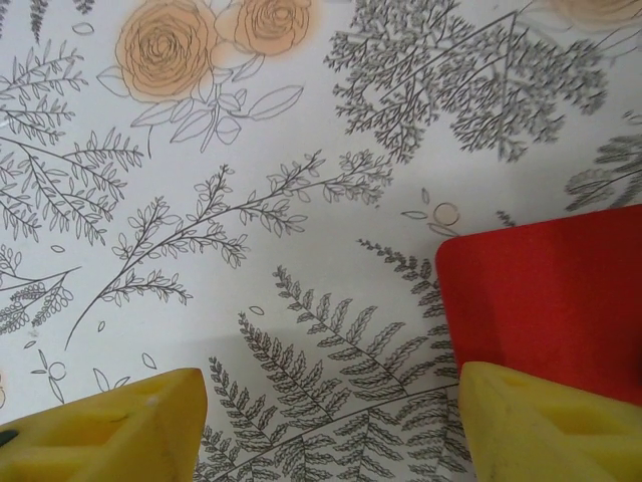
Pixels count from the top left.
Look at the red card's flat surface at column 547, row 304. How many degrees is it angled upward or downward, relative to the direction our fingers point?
31° up
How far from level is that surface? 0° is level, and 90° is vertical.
2°
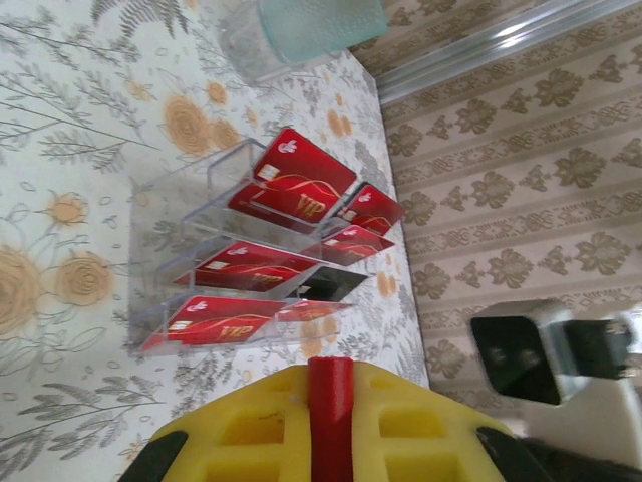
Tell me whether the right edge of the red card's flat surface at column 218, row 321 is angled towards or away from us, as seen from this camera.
Away
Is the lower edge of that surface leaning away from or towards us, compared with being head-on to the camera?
Away
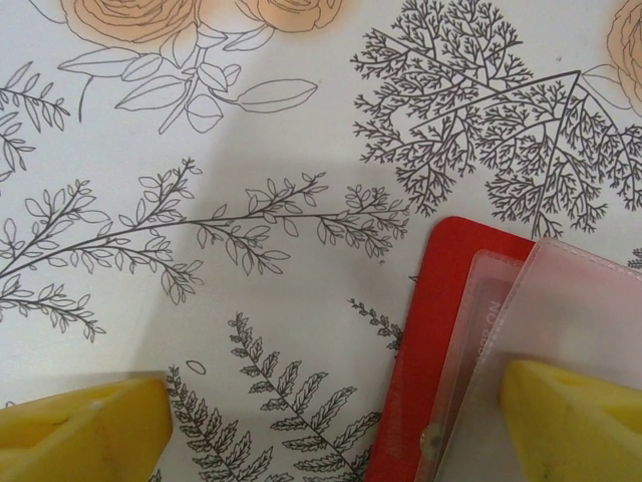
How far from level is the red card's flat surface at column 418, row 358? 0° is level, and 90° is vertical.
5°
